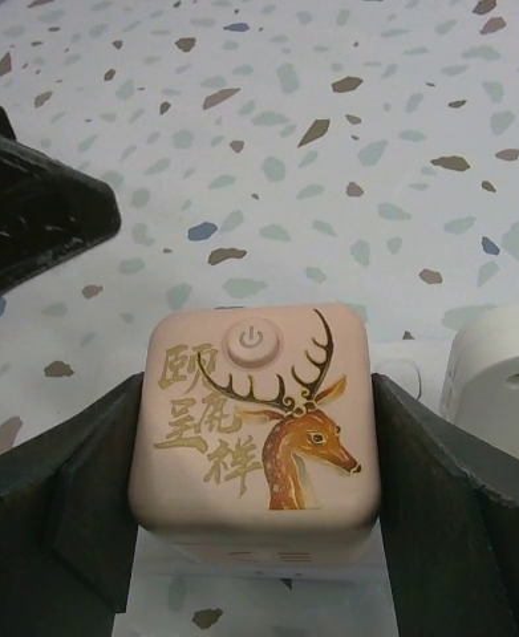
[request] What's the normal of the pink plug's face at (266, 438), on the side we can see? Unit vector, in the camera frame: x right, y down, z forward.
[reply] [-0.07, -0.49, -0.87]
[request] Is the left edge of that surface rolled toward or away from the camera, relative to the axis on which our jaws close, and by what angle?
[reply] 4 degrees away from the camera
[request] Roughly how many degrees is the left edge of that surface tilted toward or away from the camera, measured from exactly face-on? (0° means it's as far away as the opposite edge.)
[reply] 4 degrees away from the camera
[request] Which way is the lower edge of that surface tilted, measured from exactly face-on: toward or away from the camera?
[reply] toward the camera
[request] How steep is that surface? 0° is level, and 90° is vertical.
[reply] 6 degrees
